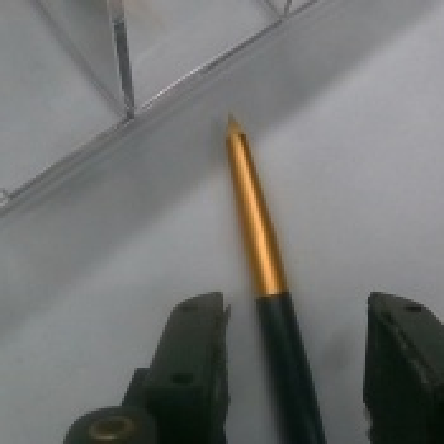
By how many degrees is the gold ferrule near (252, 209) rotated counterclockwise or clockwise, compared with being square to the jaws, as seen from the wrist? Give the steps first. Ends: upper (230, 120); lower (273, 294)
Axis, lower to upper (right, down, forward): (-0.22, -0.94, 0.27)
Fingers: (0.04, -0.16, 0.99)
Result: 15 degrees counterclockwise
